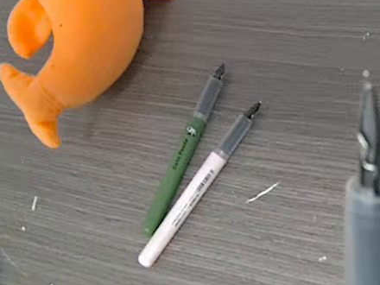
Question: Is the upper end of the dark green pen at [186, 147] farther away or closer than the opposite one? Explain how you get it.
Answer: Ends: upper [223, 64]; lower [147, 235]
Axis, lower to upper (right, down, forward): x=0.39, y=-0.90, z=0.21
Result: Farther away

